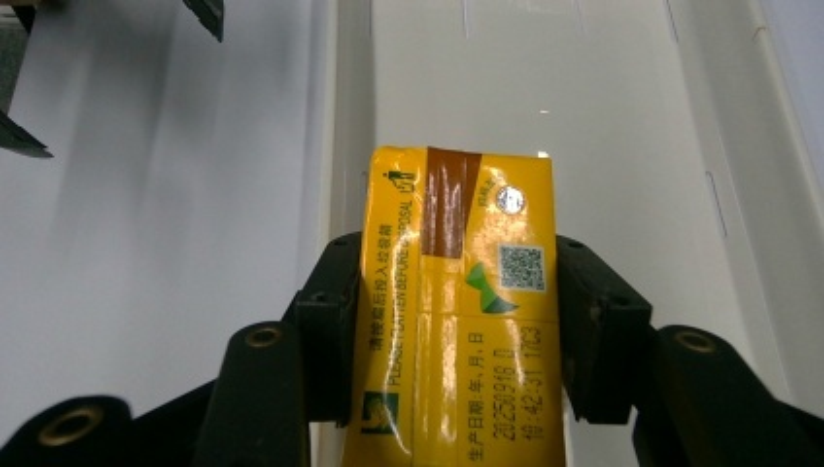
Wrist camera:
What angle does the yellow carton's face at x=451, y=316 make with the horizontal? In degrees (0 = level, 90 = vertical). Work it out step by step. Normal (right, down, forward): x=0.00, y=-0.37, z=-0.93
Up: x=0.02, y=-0.32, z=-0.95
Result: 3°
